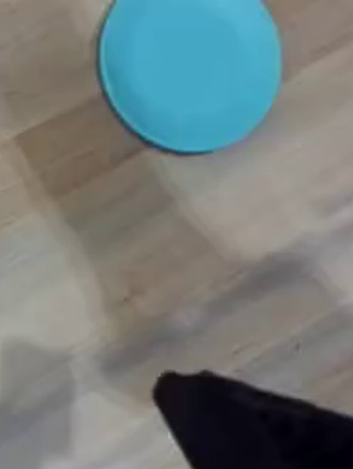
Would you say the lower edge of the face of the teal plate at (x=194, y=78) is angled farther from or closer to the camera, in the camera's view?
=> closer to the camera
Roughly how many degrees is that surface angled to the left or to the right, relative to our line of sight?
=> to the right by 30°
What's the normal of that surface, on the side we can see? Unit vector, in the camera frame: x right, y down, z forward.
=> (0.47, -0.17, -0.86)
